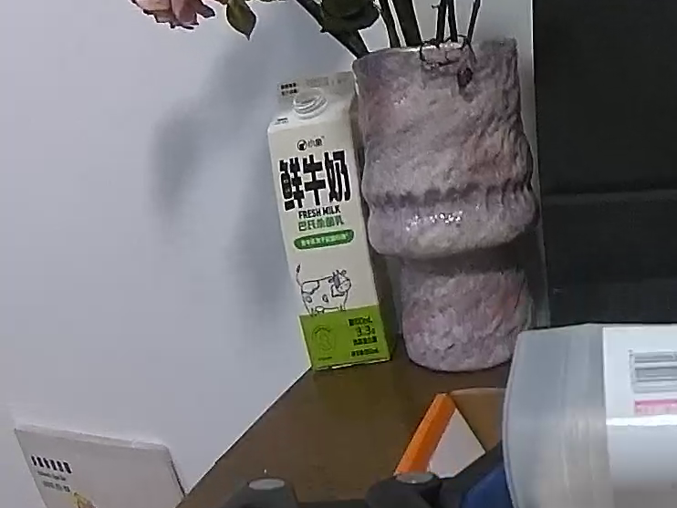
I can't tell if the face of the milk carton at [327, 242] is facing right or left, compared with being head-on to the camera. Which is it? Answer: left
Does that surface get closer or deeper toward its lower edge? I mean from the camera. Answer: deeper
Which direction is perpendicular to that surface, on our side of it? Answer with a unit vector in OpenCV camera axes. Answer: (-0.24, 0.23, -0.94)
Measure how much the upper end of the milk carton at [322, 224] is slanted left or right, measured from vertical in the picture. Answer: left by 8°
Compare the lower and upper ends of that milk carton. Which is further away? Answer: lower
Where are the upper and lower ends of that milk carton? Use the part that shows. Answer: [307, 78] and [348, 368]
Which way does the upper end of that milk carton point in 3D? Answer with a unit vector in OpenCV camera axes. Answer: (-0.17, -0.97, -0.18)
